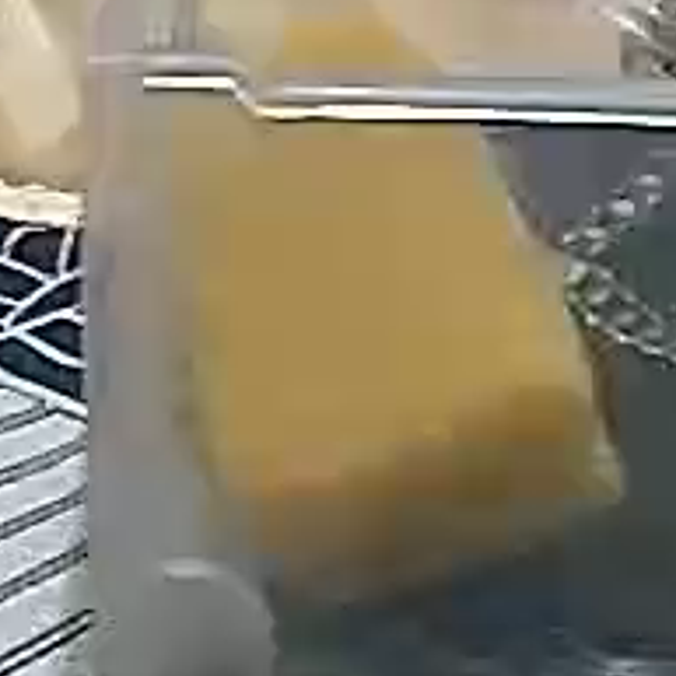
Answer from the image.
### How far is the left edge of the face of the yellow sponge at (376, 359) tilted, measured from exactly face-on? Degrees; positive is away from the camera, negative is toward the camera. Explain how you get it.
Normal (right, down, forward): x=0.07, y=0.50, z=-0.86
Result: -6

